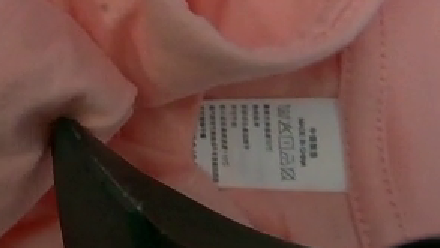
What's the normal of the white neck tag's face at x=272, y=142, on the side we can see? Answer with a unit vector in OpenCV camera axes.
[0.02, 0.12, -0.99]

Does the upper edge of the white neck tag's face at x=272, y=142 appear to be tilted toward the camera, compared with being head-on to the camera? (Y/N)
Y

